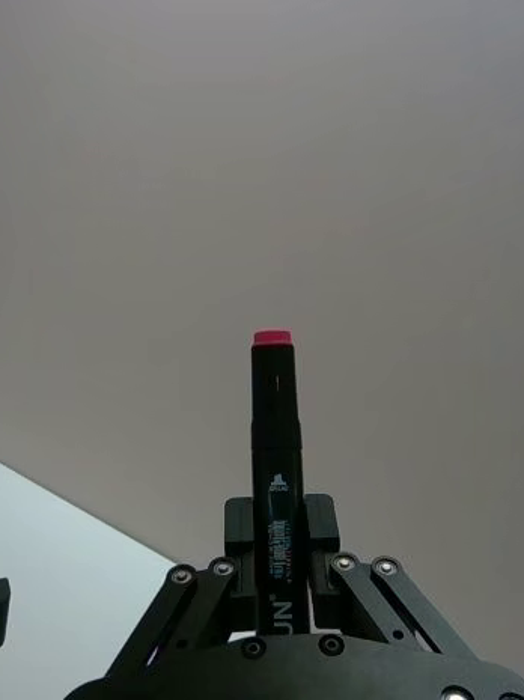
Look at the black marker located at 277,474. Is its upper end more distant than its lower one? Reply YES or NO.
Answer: YES
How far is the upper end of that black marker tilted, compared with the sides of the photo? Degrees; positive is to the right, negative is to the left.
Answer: -2
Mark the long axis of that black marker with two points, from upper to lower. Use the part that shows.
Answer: 271,330 and 283,633
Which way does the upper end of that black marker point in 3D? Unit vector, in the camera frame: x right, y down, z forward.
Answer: [-0.03, -0.93, 0.37]
